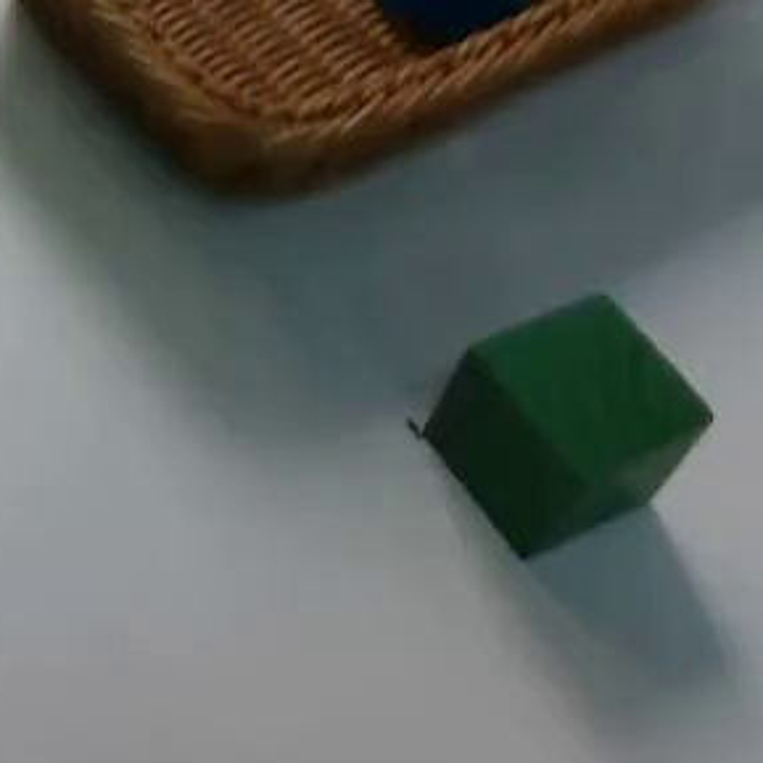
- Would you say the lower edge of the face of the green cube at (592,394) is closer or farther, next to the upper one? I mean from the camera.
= Closer
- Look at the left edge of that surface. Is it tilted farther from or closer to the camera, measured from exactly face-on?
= Closer to the camera
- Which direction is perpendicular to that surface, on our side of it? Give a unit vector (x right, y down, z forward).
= x=0.26, y=-0.52, z=-0.81
